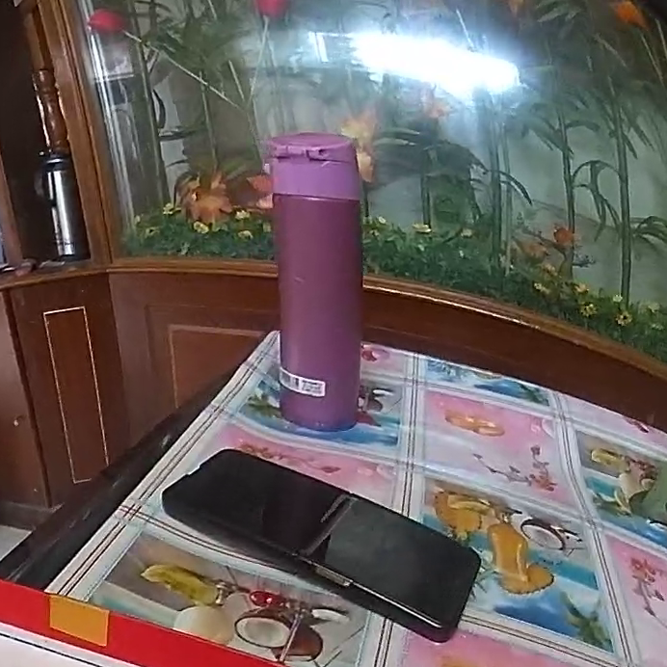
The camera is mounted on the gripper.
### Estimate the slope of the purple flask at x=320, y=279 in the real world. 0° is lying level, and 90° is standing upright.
86 deg

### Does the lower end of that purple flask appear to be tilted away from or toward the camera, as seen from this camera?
away

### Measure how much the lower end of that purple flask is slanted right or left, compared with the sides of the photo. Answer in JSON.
{"direction": "right", "degrees": 1}

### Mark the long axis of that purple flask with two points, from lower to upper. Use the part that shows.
x=316, y=429 and x=309, y=132

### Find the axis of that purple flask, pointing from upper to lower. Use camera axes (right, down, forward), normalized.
(-0.08, 0.97, 0.24)

